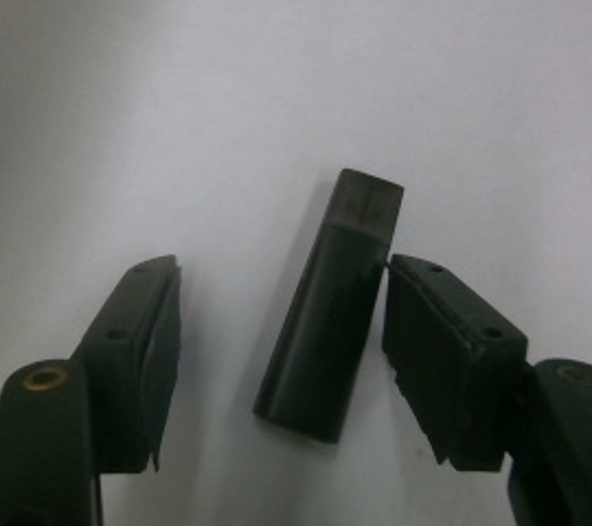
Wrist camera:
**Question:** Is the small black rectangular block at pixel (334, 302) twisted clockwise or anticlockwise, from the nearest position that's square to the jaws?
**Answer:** Clockwise.

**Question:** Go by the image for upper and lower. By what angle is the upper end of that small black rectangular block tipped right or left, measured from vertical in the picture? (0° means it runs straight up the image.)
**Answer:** Right by 18 deg.

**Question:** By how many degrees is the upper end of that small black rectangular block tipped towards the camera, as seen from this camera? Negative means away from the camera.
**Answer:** -18

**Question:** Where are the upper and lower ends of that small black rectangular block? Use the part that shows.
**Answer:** (374, 176) and (293, 430)

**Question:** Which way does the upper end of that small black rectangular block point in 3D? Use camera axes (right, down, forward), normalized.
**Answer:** [0.31, -0.89, 0.33]

